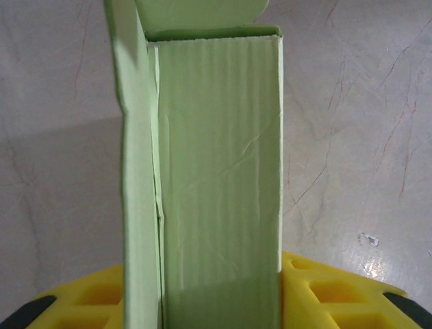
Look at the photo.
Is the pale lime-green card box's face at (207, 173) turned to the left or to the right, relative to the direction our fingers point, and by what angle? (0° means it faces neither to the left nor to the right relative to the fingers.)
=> 1 degree right
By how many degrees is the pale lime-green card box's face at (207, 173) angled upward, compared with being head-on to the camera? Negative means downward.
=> -3
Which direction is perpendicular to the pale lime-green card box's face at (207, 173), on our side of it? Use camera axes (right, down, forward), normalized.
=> (0.02, 0.01, -1.00)
